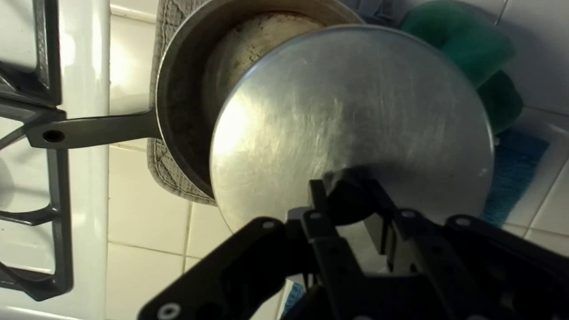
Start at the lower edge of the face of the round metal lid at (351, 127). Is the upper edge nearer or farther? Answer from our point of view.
Nearer
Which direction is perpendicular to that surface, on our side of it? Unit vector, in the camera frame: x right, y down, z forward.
[-0.07, 0.30, -0.95]
